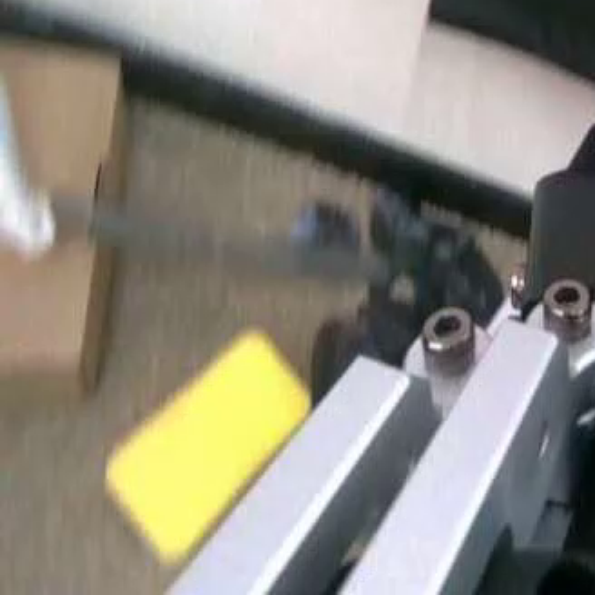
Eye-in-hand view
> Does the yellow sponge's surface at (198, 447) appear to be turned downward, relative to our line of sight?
no
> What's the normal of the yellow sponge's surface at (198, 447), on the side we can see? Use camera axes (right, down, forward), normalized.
x=0.14, y=-0.39, z=-0.91
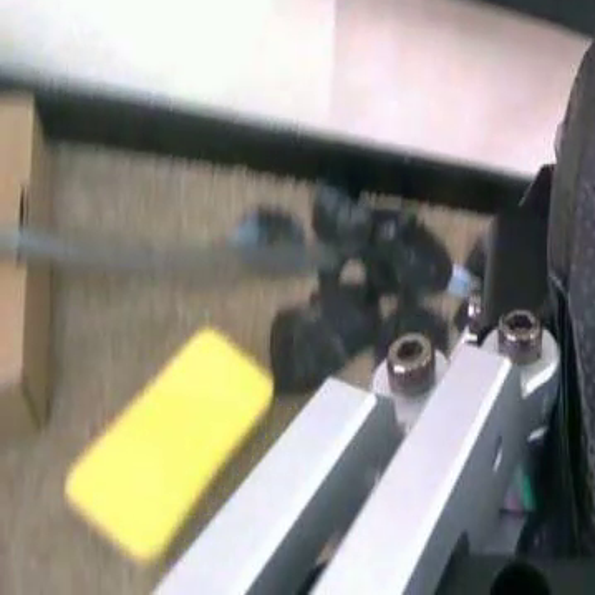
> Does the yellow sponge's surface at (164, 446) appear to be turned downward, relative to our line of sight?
no
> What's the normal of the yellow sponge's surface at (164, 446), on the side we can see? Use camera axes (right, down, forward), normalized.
x=0.10, y=-0.53, z=-0.84
